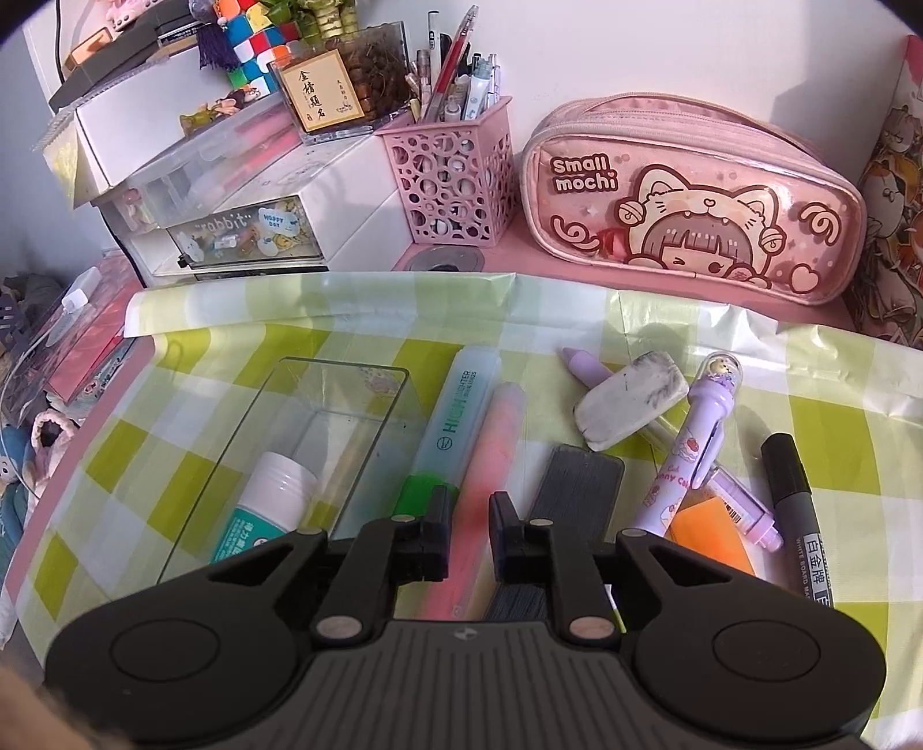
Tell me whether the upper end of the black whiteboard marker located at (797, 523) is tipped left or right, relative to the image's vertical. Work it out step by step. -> Ends: upper (773, 434); lower (812, 613)
Result: Left
